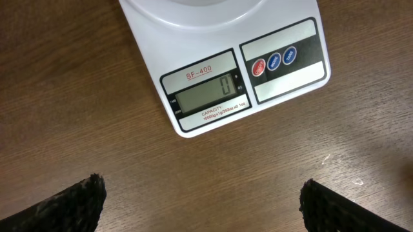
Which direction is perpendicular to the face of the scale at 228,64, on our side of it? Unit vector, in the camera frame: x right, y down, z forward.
(0.07, 0.25, -0.97)
